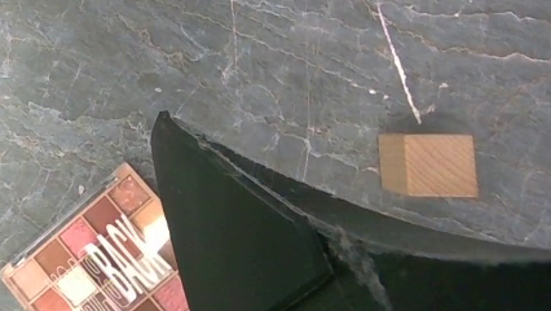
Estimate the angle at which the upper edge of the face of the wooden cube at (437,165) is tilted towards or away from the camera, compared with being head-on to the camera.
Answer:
Towards by 3°.
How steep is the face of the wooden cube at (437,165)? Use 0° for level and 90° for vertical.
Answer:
0°.
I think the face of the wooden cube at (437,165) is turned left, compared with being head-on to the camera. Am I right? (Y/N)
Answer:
N
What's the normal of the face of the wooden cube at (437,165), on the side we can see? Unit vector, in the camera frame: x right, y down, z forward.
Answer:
[0.24, 0.04, -0.97]
